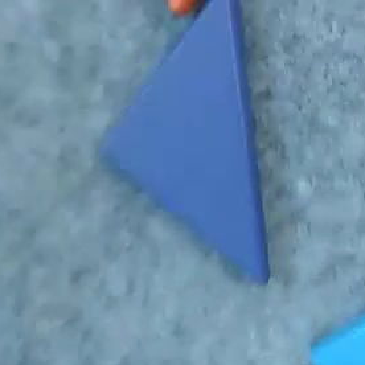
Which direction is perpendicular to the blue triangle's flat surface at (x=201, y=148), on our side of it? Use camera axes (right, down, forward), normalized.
(-0.27, 0.18, -0.94)

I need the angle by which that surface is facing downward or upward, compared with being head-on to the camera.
8° down.

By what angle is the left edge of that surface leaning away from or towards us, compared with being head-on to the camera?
14° away.

